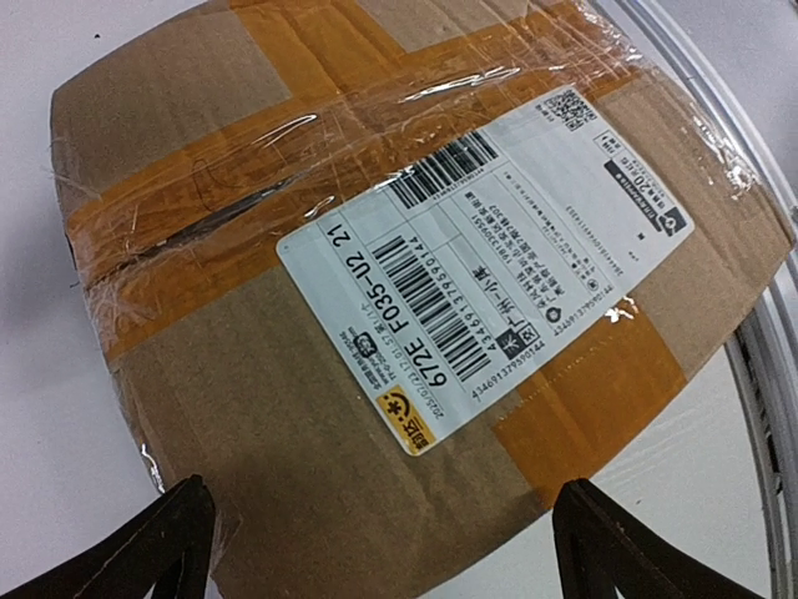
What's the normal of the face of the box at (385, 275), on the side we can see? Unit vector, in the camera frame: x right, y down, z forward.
[0.02, -0.27, -0.96]
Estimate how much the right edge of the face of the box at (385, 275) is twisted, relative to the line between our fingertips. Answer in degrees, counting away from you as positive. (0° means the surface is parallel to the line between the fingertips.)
0
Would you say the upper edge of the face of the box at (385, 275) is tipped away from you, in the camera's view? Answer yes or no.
Yes.
